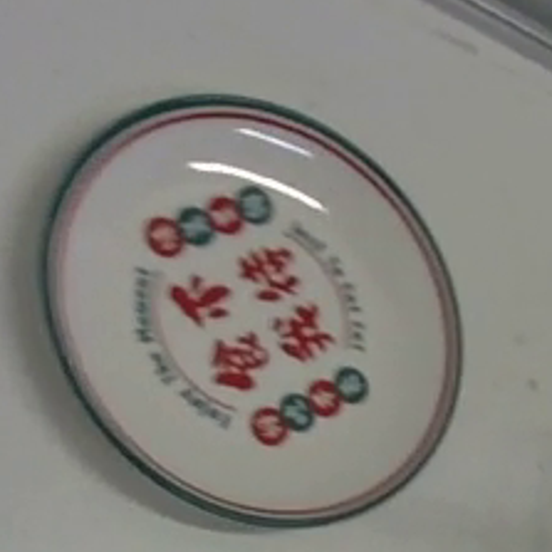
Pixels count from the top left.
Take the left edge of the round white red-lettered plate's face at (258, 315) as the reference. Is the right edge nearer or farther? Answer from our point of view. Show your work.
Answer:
Normal (right, down, forward): (0.41, -0.38, -0.83)
Result: Farther.
